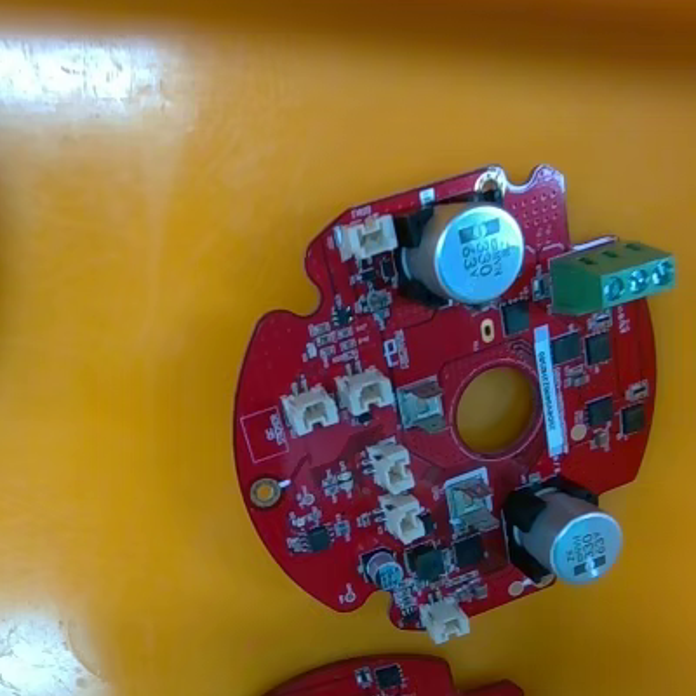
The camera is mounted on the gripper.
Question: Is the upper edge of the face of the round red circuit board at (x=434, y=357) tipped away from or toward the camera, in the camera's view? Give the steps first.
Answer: Normal (right, down, forward): (0.33, 0.16, -0.93)
Result: toward the camera

